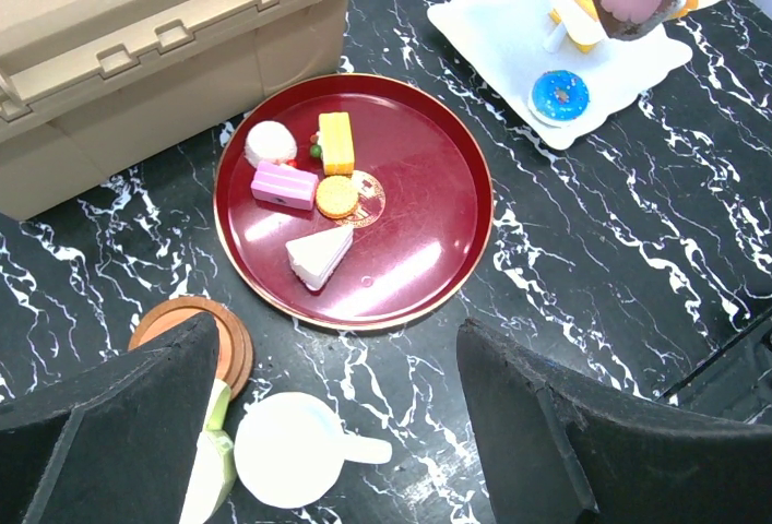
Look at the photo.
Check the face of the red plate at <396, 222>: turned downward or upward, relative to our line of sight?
upward
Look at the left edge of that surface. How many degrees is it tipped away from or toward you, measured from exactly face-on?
toward me by 9°
